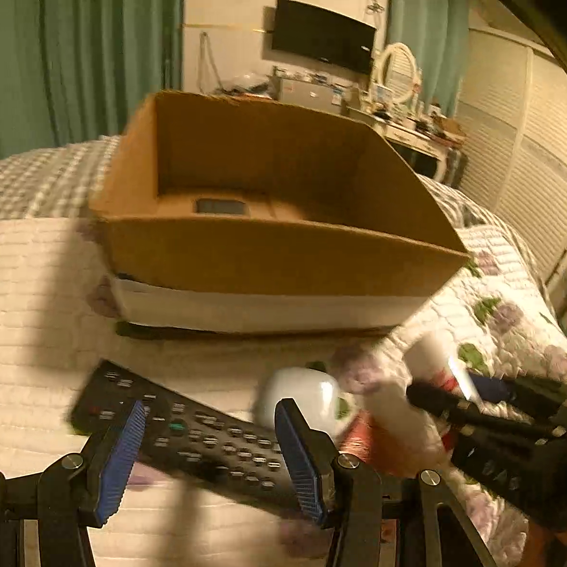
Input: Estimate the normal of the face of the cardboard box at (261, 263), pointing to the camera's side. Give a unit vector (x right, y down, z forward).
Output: [0.19, 0.78, -0.59]
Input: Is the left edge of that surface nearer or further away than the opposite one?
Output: Nearer
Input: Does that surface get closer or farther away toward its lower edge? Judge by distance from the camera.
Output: Farther away
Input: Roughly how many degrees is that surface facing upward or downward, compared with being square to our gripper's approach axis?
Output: Down by 45°
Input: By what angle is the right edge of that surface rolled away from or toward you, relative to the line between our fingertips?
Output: Away by 3°
